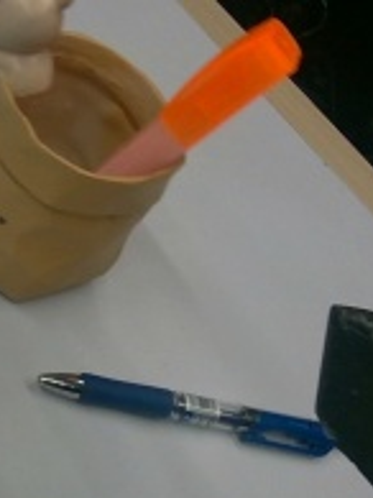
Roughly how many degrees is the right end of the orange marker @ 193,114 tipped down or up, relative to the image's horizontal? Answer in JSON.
{"direction": "up", "degrees": 39}

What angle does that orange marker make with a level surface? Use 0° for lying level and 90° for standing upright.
70 degrees

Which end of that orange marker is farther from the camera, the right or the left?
Left

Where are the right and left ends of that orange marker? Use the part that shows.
291,35 and 107,184

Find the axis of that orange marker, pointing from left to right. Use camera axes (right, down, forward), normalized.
x=0.76, y=-0.49, z=-0.43

